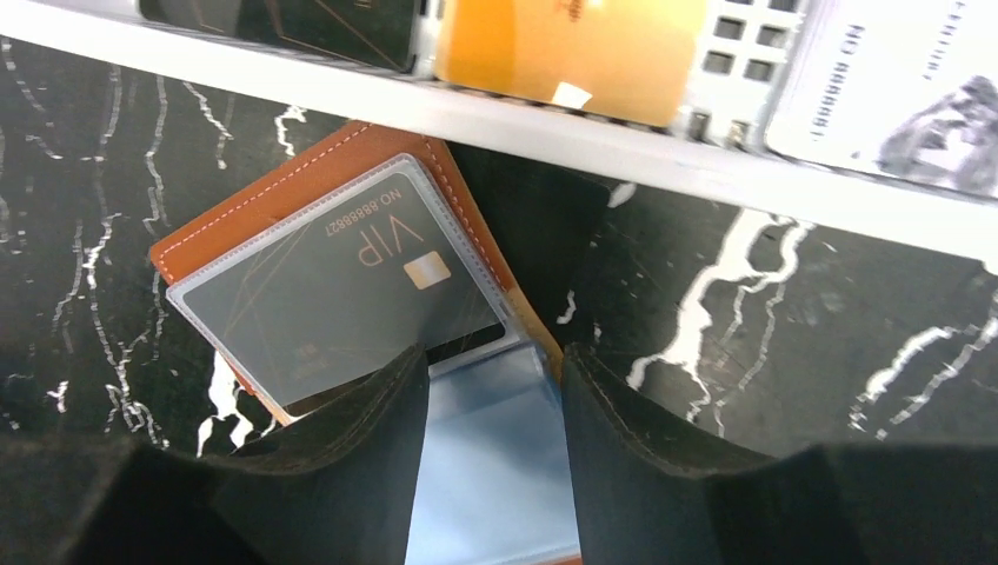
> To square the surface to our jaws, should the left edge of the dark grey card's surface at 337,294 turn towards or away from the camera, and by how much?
turn it 7° towards the camera
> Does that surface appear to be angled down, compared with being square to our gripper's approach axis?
no
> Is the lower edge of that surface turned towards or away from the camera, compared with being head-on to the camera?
away from the camera
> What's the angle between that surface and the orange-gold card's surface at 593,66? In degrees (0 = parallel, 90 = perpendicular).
11°
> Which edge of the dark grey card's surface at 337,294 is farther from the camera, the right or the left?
the left edge
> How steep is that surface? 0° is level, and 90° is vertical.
8°
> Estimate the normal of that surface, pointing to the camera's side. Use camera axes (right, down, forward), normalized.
[-0.10, 0.38, -0.92]
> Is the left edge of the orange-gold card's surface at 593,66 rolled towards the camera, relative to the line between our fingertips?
no
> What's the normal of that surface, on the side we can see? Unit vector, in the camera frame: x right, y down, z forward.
[-0.23, 0.24, -0.95]
